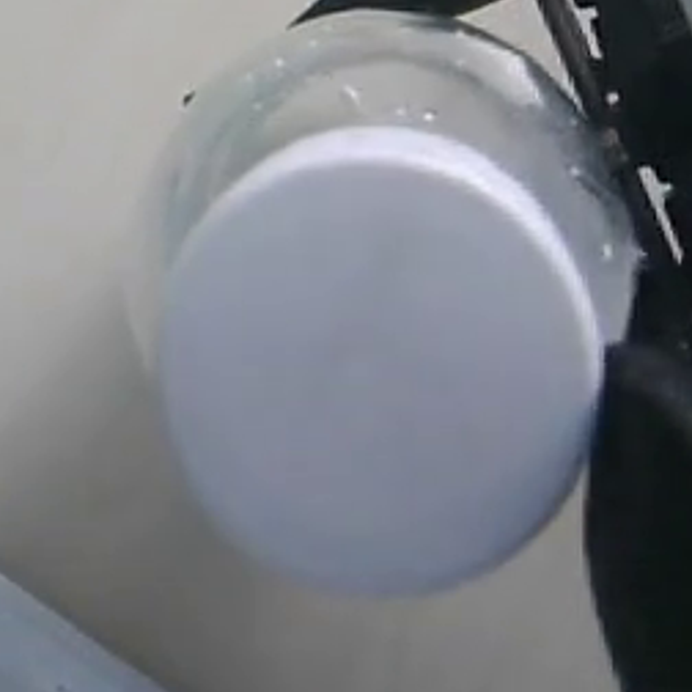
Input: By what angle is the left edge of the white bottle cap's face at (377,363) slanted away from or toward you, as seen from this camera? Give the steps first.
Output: Normal (right, down, forward): [-0.11, 0.23, -0.97]
Result: away from me by 5°
